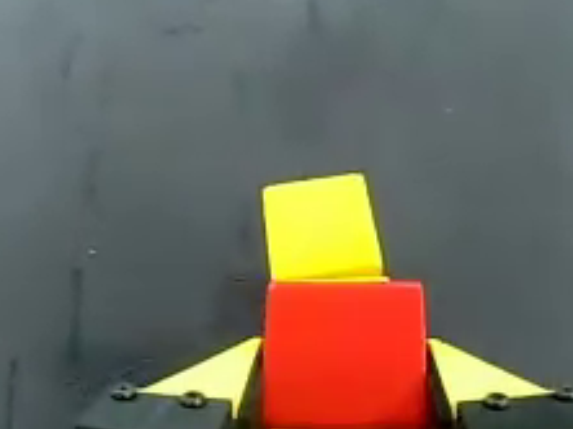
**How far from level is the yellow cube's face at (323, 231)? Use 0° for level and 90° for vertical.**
3 deg

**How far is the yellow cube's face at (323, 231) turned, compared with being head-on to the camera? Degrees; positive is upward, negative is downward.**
25

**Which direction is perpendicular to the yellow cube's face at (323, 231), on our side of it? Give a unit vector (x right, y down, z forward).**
[-0.08, -0.46, -0.89]

